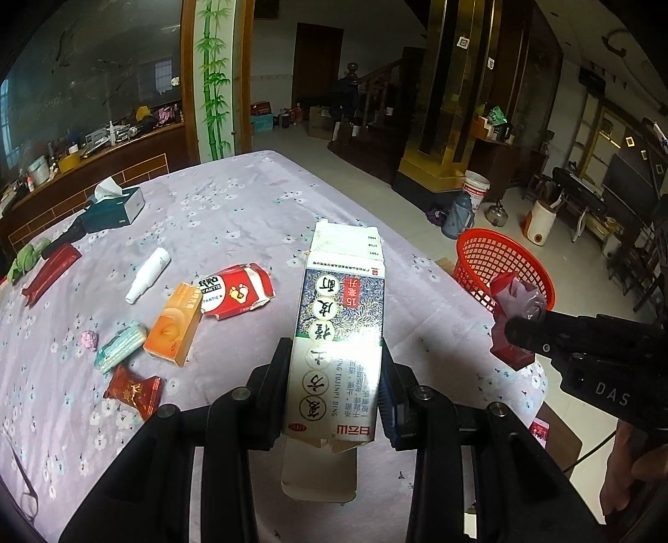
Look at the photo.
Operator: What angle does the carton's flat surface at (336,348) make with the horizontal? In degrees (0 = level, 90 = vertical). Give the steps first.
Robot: Normal (right, down, forward): x=0.09, y=-0.45, z=-0.89
Up: x=0.06, y=-0.71, z=-0.70
Result: 19 degrees.
